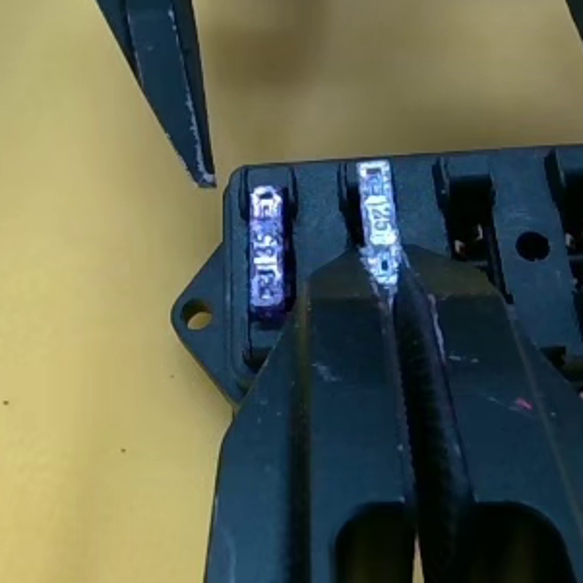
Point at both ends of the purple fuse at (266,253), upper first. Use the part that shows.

(264,186) and (268,320)

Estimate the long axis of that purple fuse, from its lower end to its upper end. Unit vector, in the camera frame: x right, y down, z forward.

x=-0.04, y=-0.93, z=0.37

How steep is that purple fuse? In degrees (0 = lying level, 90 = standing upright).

2 deg

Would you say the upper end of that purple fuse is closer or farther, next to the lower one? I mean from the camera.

farther

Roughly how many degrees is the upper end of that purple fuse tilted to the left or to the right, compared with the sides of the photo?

2 deg left

